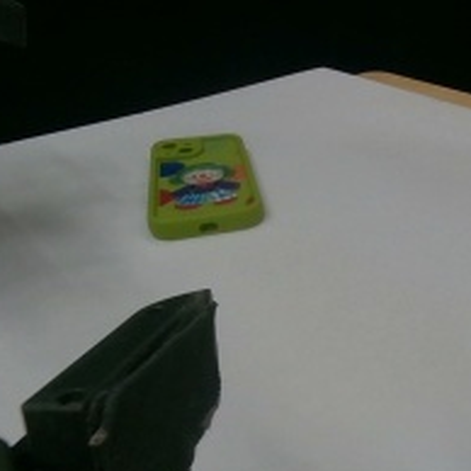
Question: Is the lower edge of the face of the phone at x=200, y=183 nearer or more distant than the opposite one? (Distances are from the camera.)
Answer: nearer

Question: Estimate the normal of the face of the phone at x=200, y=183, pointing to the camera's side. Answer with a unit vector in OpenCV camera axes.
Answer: (-0.18, -0.85, -0.50)

